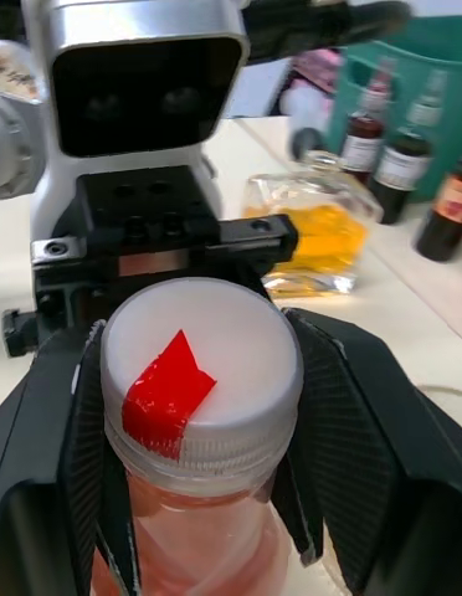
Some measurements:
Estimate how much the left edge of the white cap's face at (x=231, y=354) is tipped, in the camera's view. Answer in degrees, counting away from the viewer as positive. -7
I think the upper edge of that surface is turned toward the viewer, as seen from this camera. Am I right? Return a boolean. false
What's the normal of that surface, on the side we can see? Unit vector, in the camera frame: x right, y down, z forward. (0.09, -0.76, -0.64)
